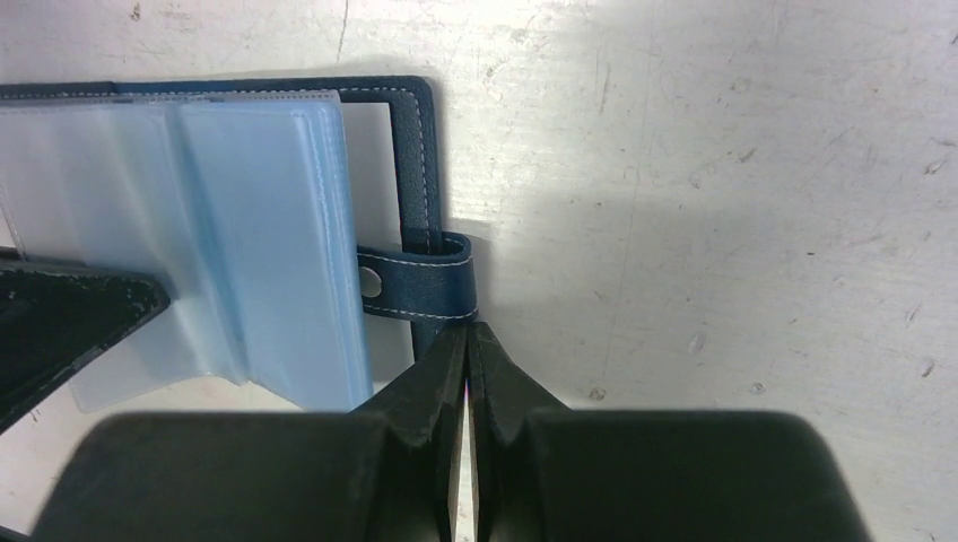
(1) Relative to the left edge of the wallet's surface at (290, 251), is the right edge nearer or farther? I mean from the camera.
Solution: Nearer
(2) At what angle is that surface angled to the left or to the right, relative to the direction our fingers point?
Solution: 23 deg left
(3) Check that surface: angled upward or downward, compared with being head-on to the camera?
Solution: Down
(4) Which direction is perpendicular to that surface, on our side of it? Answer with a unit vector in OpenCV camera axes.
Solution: x=-0.35, y=0.36, z=-0.87
